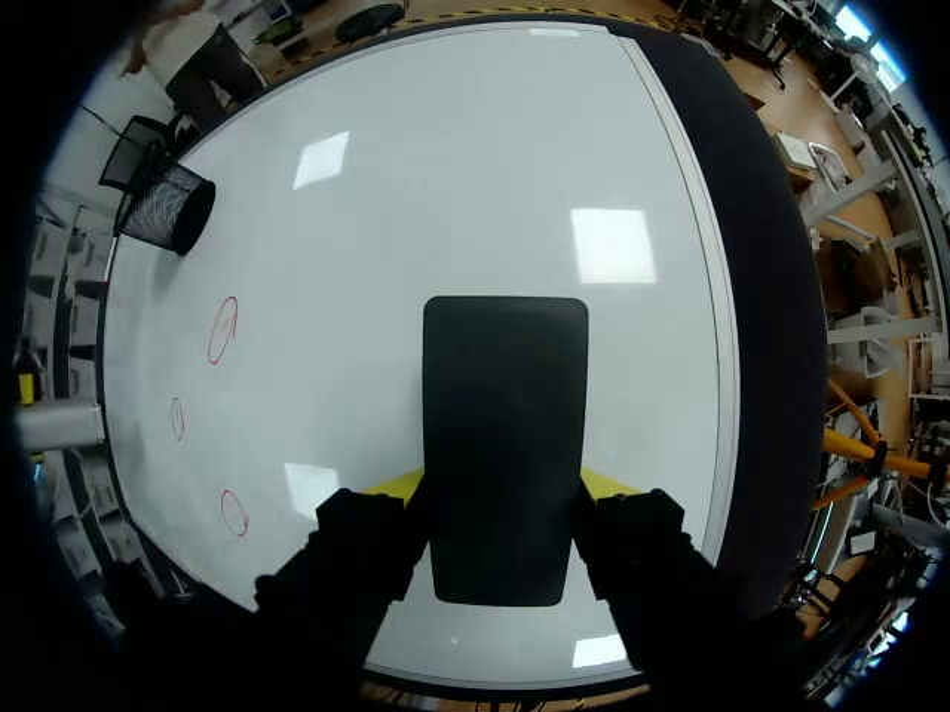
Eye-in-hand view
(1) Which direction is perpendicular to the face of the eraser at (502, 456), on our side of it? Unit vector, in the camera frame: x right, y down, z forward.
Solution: (-0.08, 0.01, -1.00)
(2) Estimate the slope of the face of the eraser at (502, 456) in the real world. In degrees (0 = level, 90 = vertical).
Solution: 4°
